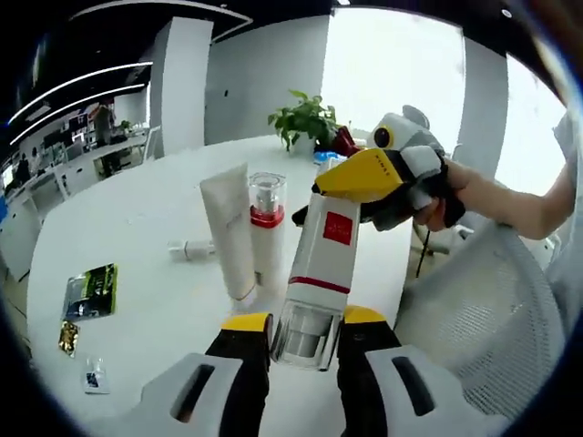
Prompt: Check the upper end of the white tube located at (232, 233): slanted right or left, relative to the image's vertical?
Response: left

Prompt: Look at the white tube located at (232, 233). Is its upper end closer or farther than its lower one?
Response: closer

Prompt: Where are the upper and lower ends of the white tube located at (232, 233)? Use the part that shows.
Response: (224, 166) and (245, 299)

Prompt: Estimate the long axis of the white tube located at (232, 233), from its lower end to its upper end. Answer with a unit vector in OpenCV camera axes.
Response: [0.02, -0.87, -0.49]

